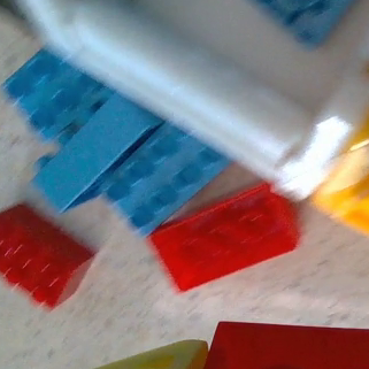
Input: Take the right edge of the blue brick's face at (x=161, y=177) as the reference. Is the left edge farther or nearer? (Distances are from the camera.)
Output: Farther.
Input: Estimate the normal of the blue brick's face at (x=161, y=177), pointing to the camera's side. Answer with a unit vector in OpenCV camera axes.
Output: (-0.38, 0.33, -0.87)
